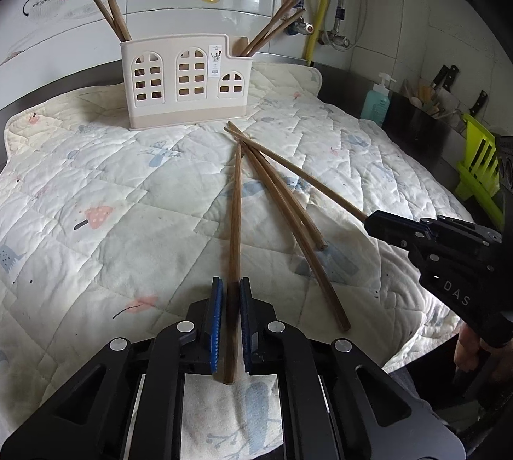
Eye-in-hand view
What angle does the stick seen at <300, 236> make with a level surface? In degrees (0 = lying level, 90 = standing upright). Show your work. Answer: Ends: upper <244, 145>; lower <347, 331>
Axis, lower to upper (right, down, forward): [-0.32, -0.74, 0.59]
Up: [0.15, -0.65, -0.74]
Result: 0°
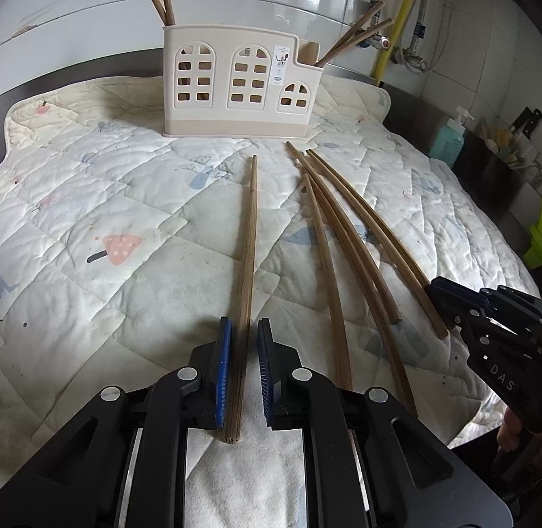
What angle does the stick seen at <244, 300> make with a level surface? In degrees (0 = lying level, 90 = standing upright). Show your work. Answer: Ends: upper <256, 155>; lower <232, 443>
Axis, lower to upper (right, down, forward): [0.01, -0.79, 0.62]
Up: [0.19, -0.62, -0.76]
Result: 1°
